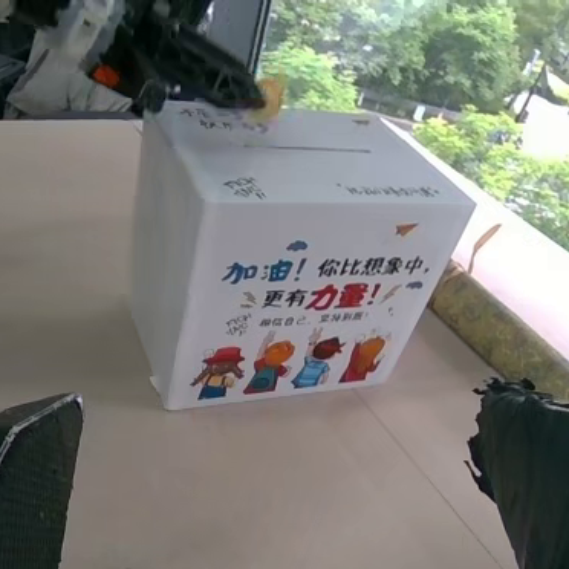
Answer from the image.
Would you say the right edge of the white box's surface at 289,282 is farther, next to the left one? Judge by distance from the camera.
Yes
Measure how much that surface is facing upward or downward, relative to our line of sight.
Downward by 32 deg
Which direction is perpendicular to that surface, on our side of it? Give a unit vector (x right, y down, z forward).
x=0.37, y=0.50, z=-0.79
